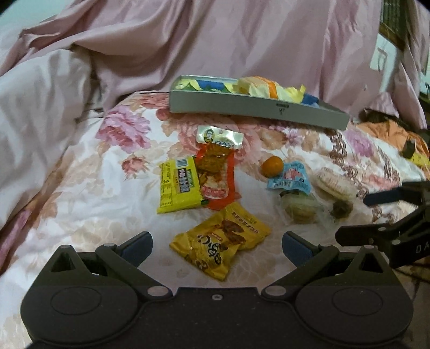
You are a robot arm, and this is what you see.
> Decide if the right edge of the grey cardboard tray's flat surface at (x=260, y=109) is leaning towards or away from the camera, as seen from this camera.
away from the camera
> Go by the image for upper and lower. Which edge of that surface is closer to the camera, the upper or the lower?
the upper edge
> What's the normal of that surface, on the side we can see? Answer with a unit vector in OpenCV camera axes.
(0.09, 0.67, -0.74)
